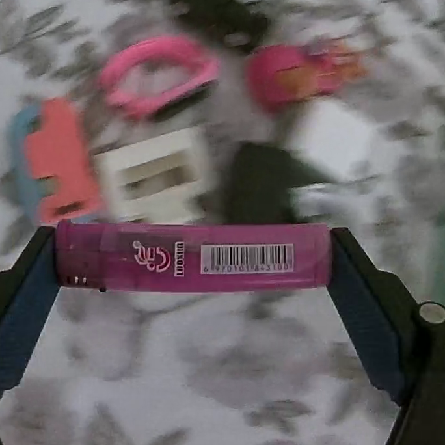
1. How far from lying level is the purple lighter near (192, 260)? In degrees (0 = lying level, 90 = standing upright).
3 deg.
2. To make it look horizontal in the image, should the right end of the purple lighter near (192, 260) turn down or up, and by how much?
Turn it 1 deg up.
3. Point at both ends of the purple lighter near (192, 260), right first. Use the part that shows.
(330, 257) and (53, 251)
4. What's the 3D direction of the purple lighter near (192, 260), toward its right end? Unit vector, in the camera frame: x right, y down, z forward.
(1.00, 0.01, 0.09)
